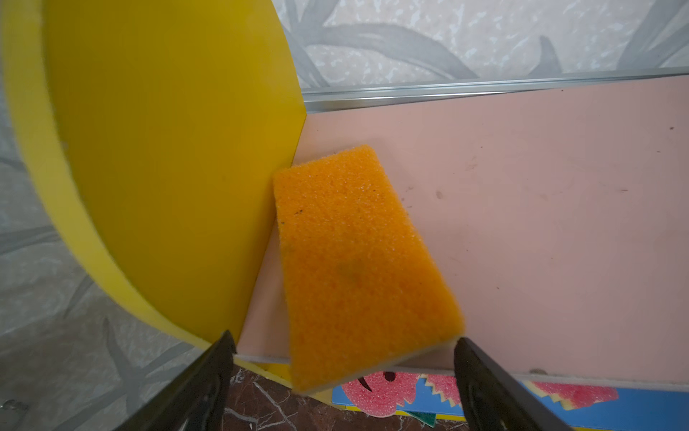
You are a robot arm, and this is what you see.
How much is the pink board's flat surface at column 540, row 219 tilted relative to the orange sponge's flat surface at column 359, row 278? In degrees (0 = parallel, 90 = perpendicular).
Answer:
4°
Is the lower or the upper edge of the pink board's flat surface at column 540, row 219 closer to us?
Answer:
the lower edge
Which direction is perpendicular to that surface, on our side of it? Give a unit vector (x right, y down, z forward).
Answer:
x=-0.14, y=-0.63, z=-0.77
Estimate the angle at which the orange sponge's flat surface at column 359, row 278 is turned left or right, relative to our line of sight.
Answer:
3° left
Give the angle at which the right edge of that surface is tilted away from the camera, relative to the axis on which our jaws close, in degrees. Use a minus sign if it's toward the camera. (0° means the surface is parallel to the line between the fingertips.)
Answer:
-7
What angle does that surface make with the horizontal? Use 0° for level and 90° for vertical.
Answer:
4°
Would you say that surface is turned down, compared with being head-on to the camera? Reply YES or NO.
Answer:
NO
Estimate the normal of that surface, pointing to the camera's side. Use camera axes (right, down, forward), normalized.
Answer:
x=-0.11, y=-0.58, z=-0.81
